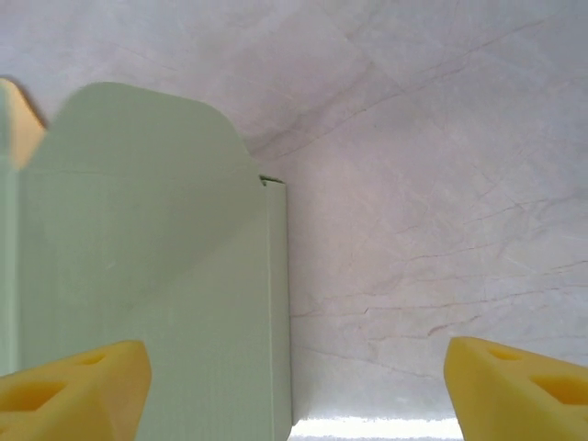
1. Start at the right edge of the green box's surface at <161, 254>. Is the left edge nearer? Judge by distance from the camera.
Yep.
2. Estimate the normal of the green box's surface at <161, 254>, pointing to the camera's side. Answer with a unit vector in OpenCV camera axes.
(0.70, -0.03, -0.72)
